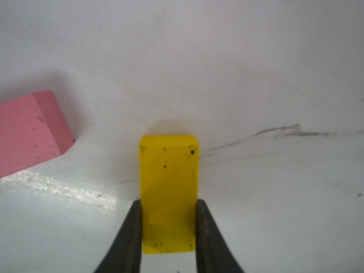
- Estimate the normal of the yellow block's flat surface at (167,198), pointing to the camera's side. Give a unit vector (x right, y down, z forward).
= [0.12, 0.24, -0.96]
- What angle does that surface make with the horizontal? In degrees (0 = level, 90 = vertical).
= 7°
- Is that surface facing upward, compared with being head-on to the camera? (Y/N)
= N
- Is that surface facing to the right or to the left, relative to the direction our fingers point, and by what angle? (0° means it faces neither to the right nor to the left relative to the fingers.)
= to the right by 3°
